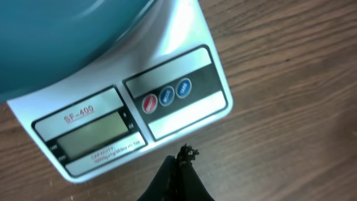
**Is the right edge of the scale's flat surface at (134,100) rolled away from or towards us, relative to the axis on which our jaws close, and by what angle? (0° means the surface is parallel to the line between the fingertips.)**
9 deg away from us

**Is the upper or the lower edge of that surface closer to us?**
The upper edge

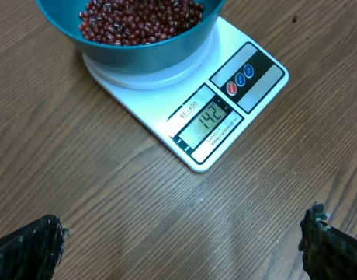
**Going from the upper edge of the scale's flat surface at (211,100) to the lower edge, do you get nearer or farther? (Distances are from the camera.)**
Nearer

